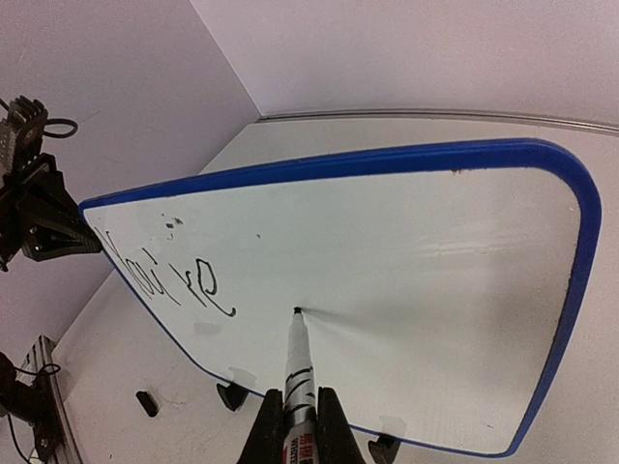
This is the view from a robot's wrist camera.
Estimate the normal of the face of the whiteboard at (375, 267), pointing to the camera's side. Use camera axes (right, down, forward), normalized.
x=-0.45, y=0.61, z=-0.65

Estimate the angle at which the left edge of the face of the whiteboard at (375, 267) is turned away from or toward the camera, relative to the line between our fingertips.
Away from the camera by 28°.

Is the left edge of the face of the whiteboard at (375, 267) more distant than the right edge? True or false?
True.

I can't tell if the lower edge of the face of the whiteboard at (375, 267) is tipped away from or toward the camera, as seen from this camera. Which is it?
Away from the camera.

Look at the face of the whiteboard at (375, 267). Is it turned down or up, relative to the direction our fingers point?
Down.

